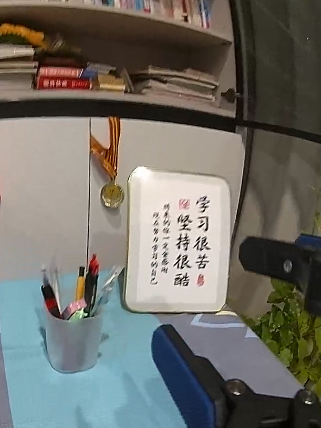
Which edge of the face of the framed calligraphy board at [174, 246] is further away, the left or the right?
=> Right.
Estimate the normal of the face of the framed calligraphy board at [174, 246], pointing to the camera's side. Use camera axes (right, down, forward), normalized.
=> (0.24, -0.11, -0.96)
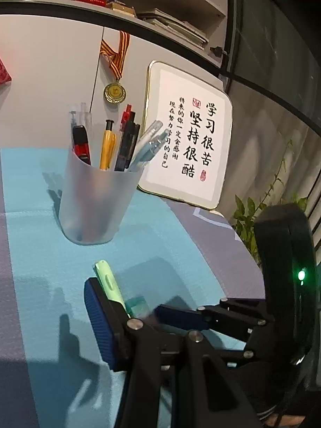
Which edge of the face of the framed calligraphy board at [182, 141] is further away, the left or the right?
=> Right.
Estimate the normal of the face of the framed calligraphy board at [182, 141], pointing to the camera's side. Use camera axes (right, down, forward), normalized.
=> (0.40, 0.26, -0.88)
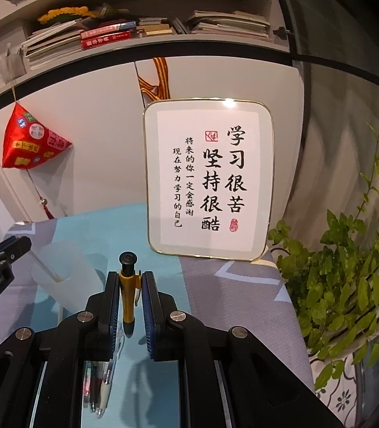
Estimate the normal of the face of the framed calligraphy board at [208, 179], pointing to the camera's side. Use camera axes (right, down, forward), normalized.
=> (-0.10, 0.26, -0.96)
